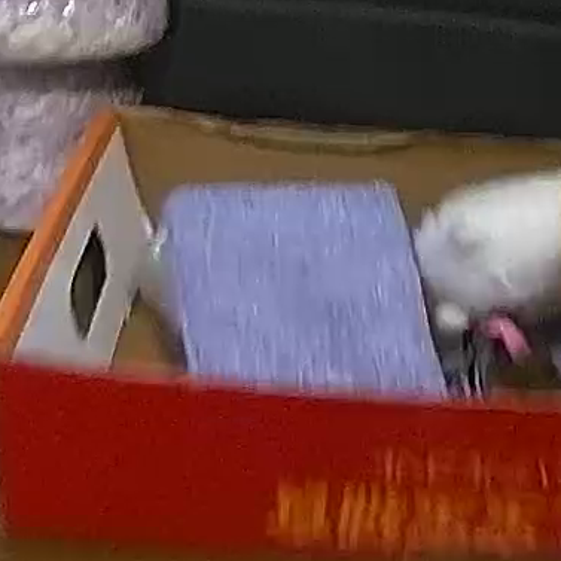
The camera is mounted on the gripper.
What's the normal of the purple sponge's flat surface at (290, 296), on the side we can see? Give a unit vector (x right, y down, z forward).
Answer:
x=0.13, y=-0.61, z=-0.78
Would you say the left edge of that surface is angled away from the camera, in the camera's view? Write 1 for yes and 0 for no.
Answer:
0
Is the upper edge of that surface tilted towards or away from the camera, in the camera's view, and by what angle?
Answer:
37° away.
